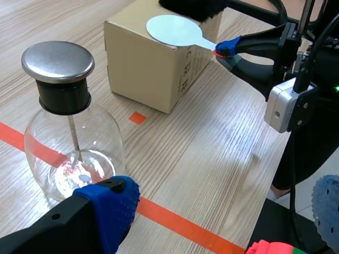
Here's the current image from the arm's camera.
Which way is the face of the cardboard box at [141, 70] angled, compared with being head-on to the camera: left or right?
Left

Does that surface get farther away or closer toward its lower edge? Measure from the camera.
Farther away

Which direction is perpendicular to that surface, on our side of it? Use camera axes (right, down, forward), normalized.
[-0.44, 0.61, -0.66]

